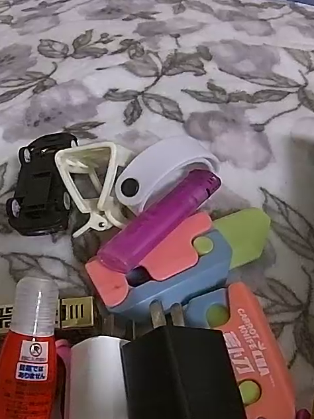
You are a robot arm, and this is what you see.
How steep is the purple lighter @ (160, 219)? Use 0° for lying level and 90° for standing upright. 7 degrees.
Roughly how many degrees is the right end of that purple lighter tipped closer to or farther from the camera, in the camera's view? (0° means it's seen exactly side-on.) 33 degrees farther.
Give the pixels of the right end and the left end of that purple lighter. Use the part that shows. (214, 172) and (106, 267)
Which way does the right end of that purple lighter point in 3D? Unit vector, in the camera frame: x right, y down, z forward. [0.63, -0.55, 0.54]
